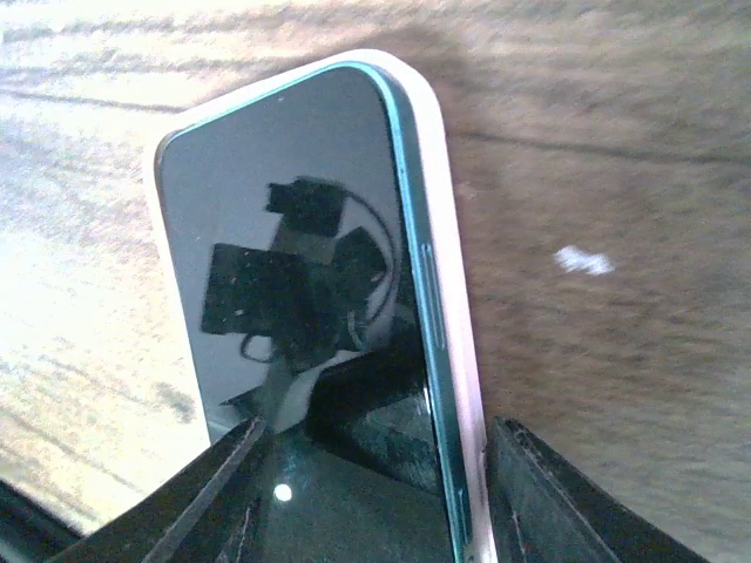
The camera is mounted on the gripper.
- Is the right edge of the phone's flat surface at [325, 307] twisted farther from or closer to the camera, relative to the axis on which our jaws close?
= closer
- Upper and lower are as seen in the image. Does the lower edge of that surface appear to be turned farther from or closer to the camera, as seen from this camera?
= farther
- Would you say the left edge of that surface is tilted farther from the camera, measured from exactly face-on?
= yes
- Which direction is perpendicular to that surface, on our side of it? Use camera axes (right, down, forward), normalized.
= (-0.50, 0.19, -0.85)
